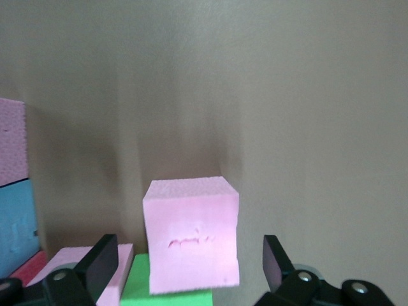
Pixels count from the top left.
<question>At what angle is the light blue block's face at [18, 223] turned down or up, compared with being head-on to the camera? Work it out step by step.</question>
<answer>Normal (right, down, forward): (0.99, -0.07, 0.09)
Result: up by 2 degrees</answer>
